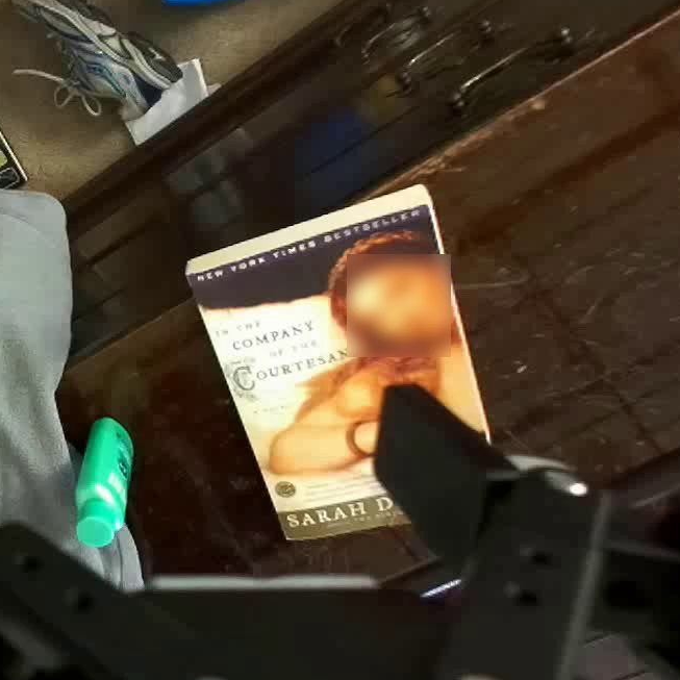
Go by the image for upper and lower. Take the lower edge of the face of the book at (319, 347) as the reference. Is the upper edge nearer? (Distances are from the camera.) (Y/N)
Y
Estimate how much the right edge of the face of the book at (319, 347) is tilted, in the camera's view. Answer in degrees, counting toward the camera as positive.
-4
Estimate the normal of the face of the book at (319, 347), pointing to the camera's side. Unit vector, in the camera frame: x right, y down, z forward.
(0.09, 0.45, -0.89)
